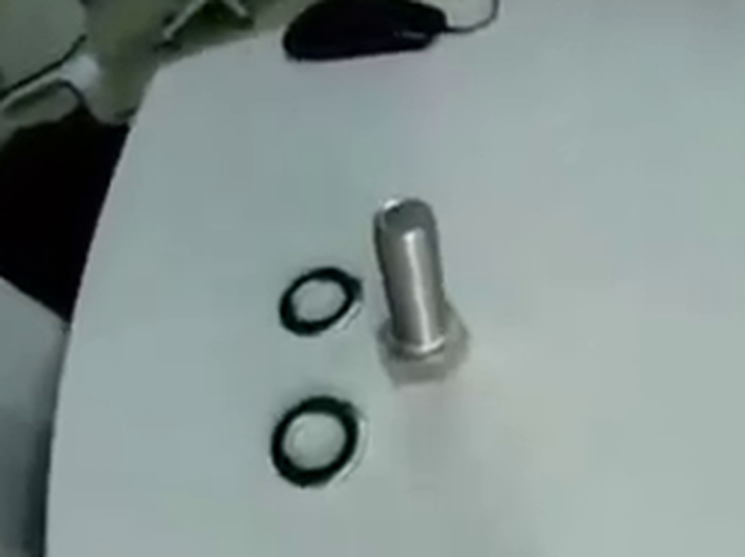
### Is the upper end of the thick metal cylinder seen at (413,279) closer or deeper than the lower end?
Closer

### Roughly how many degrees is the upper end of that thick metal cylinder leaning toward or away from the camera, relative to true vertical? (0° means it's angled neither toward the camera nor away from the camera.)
1 degree away

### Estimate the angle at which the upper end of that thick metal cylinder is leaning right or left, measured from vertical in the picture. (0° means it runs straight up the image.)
8 degrees left

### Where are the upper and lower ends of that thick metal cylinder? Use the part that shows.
(402,199) and (425,359)

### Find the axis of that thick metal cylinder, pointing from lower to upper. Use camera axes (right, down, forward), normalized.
x=-0.17, y=-0.70, z=-0.70

